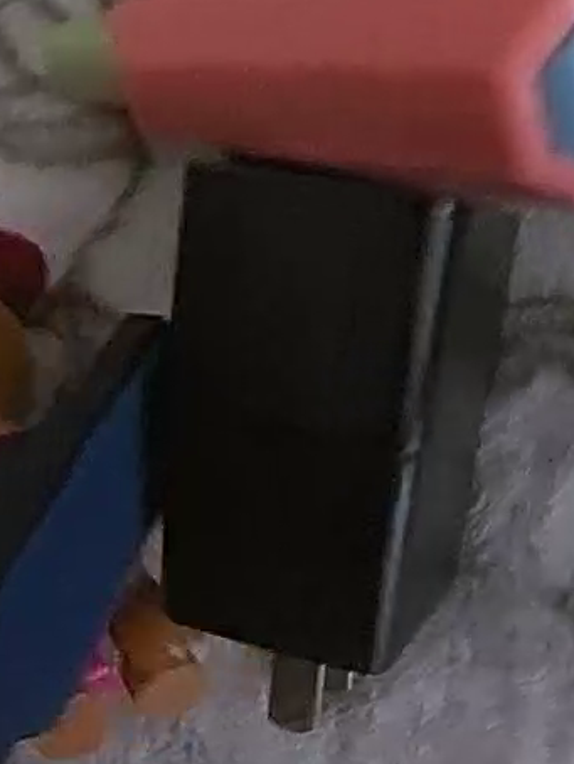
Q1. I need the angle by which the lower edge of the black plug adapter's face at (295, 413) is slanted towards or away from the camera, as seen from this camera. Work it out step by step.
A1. Normal (right, down, forward): (-0.42, 0.25, -0.87)
Result: away by 18 degrees

